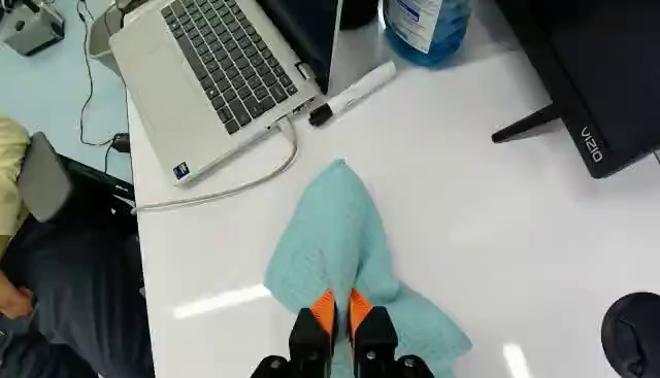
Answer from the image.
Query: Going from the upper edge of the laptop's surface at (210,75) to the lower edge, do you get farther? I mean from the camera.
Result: No
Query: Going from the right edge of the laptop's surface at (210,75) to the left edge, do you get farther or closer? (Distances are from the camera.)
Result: Farther
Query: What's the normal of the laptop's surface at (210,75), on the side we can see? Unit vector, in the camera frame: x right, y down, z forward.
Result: x=-0.16, y=-0.43, z=-0.89
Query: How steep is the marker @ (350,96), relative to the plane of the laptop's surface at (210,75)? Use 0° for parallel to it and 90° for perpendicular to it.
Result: 0°
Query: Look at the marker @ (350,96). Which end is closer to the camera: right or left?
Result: Left
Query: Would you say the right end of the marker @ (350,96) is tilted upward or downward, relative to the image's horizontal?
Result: Up
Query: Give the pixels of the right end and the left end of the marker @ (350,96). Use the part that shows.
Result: (395,67) and (309,123)
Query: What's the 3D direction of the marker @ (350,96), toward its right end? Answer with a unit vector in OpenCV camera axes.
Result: x=0.84, y=-0.54, z=0.10
